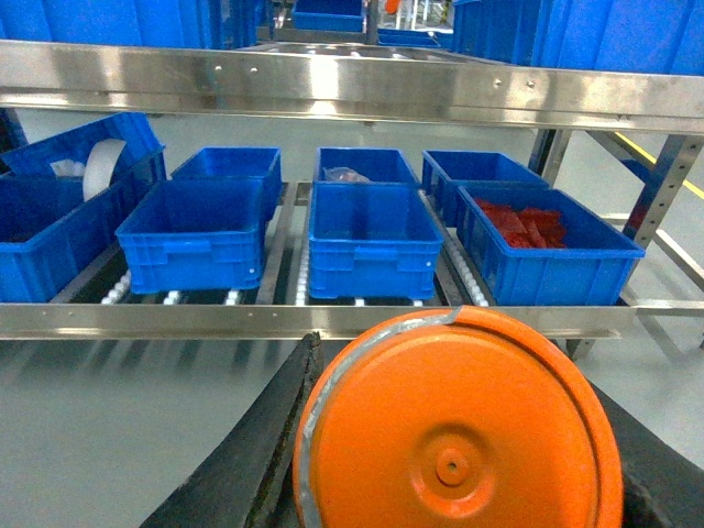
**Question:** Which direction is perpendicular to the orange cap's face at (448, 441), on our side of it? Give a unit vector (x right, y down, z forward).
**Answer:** x=-0.07, y=-0.10, z=-0.99

